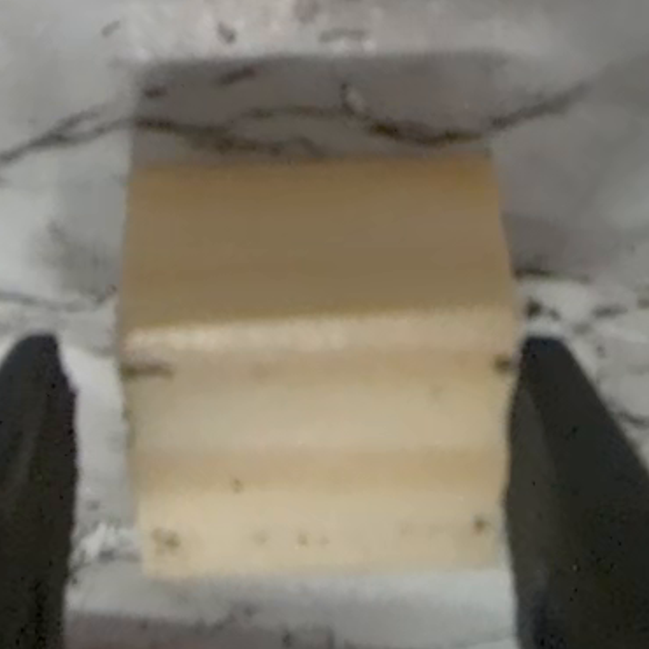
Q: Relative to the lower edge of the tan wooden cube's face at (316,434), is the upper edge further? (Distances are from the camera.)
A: no
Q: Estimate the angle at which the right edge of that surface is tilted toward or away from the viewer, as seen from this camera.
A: away from the viewer by 3°
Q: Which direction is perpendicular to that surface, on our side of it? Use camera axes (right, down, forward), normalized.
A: (0.04, 0.73, -0.69)
